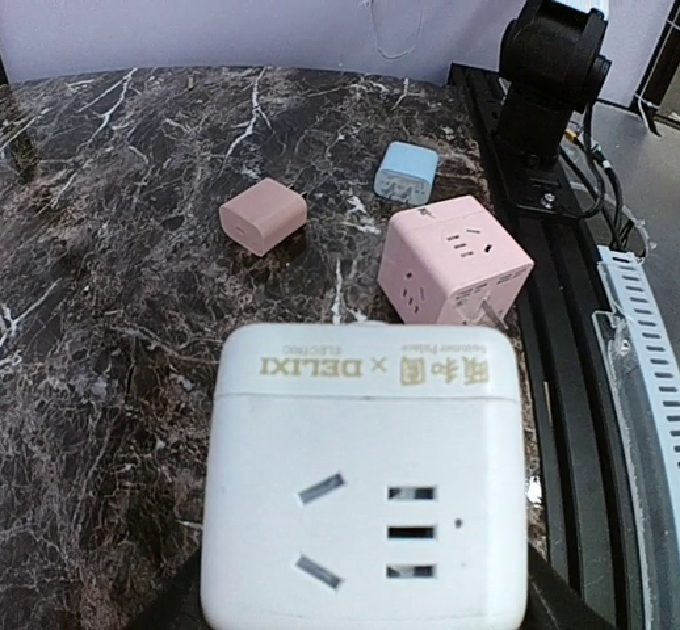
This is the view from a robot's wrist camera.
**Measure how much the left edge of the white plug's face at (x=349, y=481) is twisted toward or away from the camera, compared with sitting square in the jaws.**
1° away.

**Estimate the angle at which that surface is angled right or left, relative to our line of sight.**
3° left.

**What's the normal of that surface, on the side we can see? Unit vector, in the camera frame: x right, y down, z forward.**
[-0.07, -0.41, -0.91]

